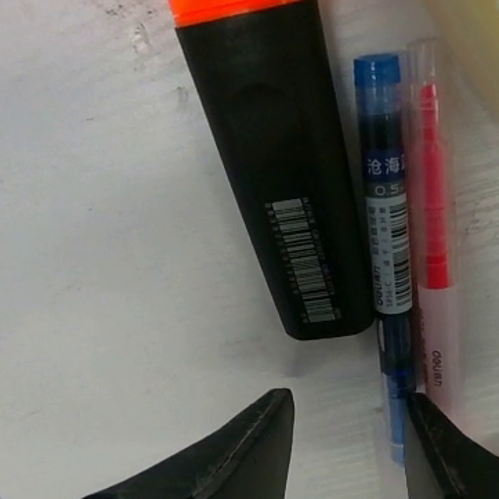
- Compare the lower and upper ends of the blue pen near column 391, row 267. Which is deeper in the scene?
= the lower end
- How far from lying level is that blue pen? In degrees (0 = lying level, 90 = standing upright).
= 0°
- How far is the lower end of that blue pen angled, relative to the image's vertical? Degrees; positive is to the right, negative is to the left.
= 4
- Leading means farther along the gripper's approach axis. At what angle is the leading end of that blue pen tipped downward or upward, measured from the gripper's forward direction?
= 73° upward
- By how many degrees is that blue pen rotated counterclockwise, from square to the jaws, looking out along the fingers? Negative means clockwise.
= 5
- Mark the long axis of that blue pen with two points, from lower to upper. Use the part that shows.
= column 404, row 462 and column 376, row 54
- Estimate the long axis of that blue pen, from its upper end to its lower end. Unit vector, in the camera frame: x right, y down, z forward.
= x=0.18, y=0.91, z=0.38
